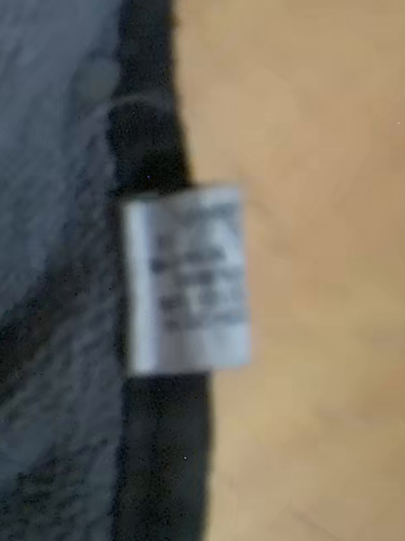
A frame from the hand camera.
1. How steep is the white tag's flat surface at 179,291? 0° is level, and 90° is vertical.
10 degrees.
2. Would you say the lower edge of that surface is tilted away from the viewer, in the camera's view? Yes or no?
Yes.
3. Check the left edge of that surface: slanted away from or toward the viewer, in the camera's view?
Toward the viewer.
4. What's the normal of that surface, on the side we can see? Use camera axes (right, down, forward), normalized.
(0.49, 0.18, -0.85)
